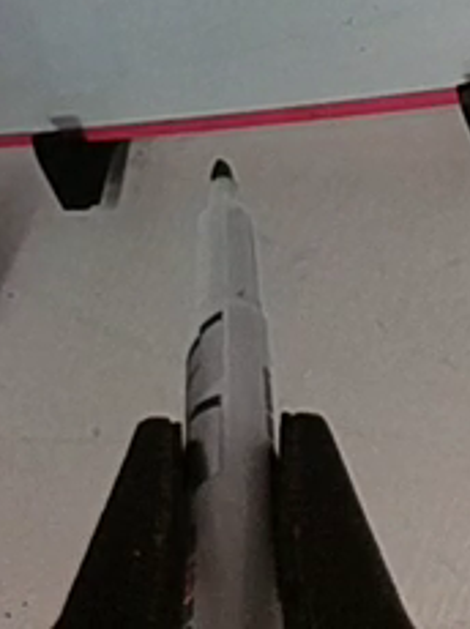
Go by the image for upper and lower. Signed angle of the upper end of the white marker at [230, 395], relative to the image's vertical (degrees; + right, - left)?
0
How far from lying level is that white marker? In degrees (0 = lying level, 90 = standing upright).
32°
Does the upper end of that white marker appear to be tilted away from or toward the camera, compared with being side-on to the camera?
away
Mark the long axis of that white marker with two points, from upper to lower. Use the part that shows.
[230, 162] and [231, 628]
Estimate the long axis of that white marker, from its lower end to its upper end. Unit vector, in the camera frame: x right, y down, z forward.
(0.00, -0.63, 0.77)
